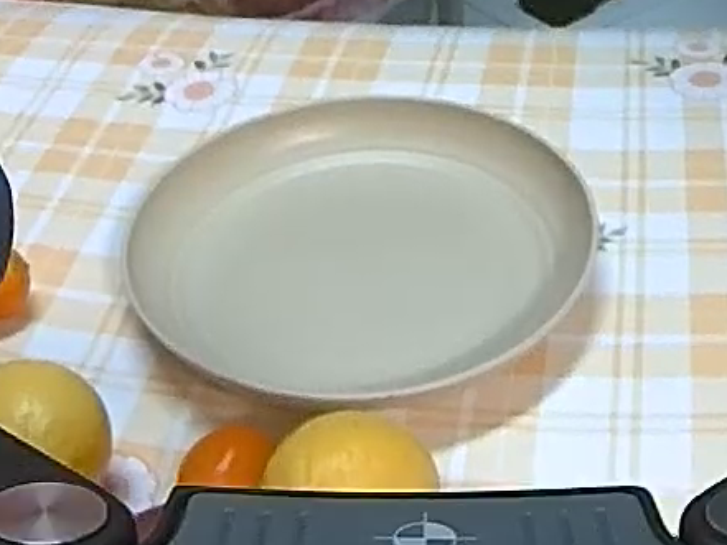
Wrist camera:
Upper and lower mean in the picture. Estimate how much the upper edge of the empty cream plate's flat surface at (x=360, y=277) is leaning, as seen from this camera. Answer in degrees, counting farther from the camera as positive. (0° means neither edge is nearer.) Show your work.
Normal (right, down, forward): [-0.08, -0.72, -0.69]
Result: 46

